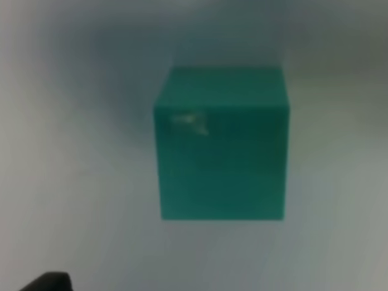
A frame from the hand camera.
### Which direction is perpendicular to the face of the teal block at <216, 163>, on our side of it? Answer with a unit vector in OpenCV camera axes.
(-0.06, 0.38, -0.92)

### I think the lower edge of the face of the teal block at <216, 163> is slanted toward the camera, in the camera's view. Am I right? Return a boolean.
false

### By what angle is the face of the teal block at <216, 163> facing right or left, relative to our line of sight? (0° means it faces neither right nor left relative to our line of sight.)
left by 1°

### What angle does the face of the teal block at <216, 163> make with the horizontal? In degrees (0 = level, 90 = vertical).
3°

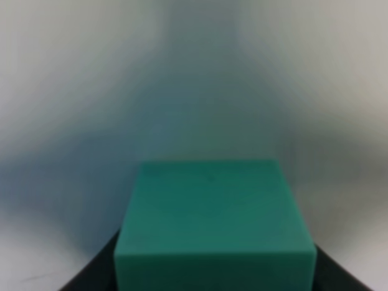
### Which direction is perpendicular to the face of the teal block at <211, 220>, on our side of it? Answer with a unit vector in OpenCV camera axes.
(-0.01, -0.87, -0.50)

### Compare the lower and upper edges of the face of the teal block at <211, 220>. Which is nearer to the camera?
the lower edge

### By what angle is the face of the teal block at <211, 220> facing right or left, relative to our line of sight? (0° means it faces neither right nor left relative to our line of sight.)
right by 2°

